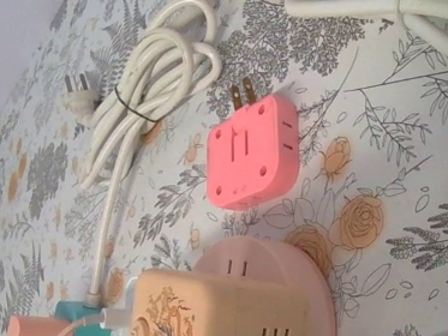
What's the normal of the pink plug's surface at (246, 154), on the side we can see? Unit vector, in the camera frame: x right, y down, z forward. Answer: (-0.79, -0.22, -0.57)
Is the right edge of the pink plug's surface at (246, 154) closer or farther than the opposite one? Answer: Closer
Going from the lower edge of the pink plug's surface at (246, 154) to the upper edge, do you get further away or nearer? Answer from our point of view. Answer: Further away
